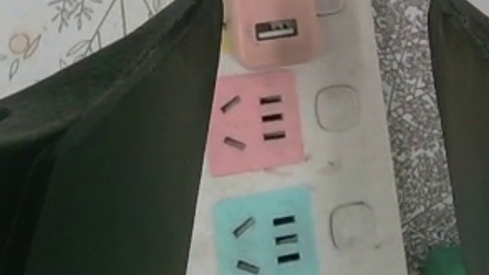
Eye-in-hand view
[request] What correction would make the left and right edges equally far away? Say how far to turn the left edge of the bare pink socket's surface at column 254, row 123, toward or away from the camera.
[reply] turn it away from the camera by 4 degrees
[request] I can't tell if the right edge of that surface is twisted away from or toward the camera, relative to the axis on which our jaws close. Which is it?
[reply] away
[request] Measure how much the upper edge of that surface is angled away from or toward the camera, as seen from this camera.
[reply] toward by 7 degrees
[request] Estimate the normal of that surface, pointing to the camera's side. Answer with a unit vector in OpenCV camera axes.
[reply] (0.05, 0.14, -0.99)
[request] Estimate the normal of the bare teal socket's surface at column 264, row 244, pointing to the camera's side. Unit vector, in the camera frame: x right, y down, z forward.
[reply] (0.04, 0.14, -0.99)
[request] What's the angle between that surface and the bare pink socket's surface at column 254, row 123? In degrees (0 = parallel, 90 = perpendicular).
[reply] 0 degrees
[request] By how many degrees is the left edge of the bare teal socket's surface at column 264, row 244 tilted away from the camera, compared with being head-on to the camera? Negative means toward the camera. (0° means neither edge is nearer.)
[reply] -5
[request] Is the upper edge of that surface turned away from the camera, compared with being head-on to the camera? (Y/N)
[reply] N
